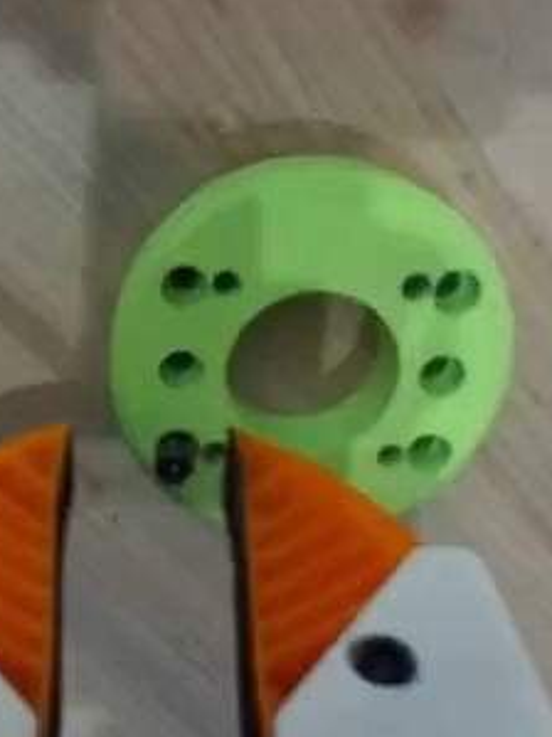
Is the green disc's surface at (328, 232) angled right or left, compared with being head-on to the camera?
Right.

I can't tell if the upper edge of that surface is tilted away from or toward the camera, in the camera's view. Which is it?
Toward.

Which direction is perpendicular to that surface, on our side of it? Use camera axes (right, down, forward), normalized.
(0.14, 0.40, -0.91)

